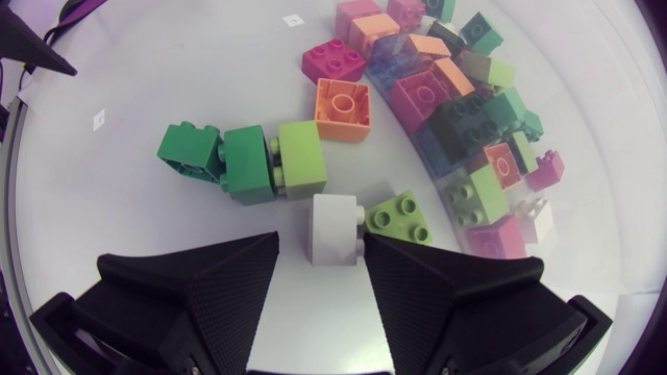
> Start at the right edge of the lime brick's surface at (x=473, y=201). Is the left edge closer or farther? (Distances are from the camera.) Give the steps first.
Normal (right, down, forward): (-0.84, 0.41, -0.36)
Result: farther
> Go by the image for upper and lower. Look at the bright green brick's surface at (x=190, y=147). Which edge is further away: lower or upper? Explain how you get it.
Normal (right, down, forward): (0.15, -0.25, -0.96)
Result: the upper edge
